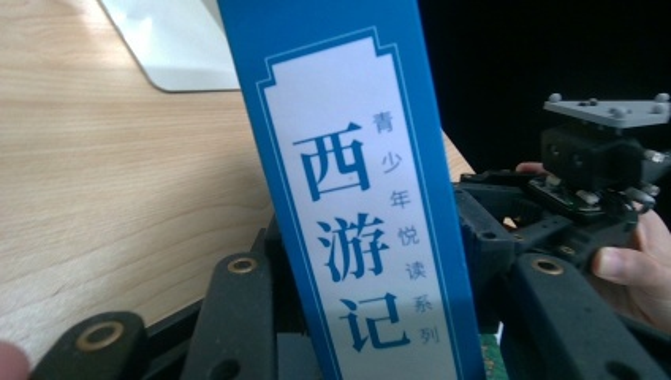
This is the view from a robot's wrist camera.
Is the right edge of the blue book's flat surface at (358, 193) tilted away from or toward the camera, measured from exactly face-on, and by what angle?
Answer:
0 degrees
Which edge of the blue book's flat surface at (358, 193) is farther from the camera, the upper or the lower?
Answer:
the lower edge
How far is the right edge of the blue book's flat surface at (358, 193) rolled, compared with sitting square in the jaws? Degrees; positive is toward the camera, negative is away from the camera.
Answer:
4
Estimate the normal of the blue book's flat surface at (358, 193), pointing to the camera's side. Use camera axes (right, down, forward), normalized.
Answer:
(-0.07, 0.23, -0.97)
